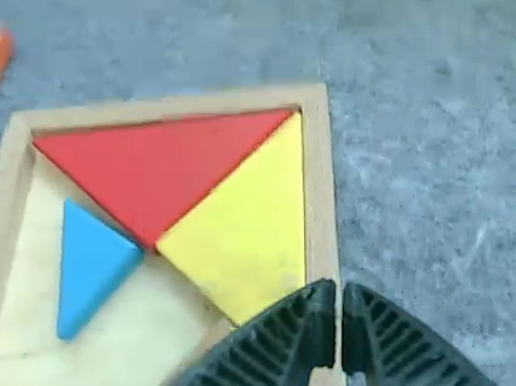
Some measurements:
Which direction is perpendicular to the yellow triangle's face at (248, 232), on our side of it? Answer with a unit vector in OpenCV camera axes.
(-0.20, -0.47, -0.86)
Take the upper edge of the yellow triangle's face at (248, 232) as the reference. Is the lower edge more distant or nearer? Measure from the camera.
nearer
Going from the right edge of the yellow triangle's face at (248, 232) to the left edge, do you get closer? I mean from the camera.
no
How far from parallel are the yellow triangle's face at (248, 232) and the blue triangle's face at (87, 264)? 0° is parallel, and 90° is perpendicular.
2°
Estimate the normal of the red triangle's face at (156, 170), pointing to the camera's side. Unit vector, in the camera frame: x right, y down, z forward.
(-0.23, -0.48, -0.85)
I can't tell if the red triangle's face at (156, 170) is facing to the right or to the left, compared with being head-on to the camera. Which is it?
to the left
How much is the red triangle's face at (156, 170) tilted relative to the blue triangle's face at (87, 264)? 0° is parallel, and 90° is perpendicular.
1°
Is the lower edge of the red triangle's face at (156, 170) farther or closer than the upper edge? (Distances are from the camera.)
closer
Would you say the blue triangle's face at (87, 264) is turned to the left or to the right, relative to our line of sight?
to the left
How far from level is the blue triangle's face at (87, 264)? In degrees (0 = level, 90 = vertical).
1°
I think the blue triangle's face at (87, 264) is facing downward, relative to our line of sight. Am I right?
no
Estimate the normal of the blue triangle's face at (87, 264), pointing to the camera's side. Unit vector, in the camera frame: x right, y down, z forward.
(-0.24, -0.46, -0.86)
